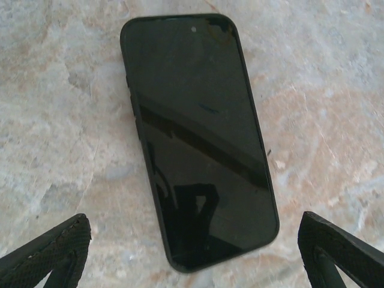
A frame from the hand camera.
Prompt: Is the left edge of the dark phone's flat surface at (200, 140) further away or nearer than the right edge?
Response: Nearer

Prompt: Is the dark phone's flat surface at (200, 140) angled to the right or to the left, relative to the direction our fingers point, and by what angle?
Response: To the right by 20 deg

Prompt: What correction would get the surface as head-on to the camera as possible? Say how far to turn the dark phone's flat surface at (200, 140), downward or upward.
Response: Turn it downward by 5 deg

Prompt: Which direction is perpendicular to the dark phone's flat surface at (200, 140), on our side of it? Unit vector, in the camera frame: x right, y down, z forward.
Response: x=0.29, y=-0.07, z=-0.95

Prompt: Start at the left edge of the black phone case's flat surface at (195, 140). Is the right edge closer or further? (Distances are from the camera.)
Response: Further

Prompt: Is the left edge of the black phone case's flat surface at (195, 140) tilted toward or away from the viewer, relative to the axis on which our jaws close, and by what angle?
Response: Toward the viewer by 18 deg

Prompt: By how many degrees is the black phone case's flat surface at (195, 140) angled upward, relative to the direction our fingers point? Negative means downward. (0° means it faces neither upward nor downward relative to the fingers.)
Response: 31

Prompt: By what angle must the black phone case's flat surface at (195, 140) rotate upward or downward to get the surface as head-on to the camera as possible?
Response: Turn it downward by 5 deg

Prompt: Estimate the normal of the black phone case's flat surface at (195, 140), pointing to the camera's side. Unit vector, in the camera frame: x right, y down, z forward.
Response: x=0.29, y=-0.07, z=-0.95

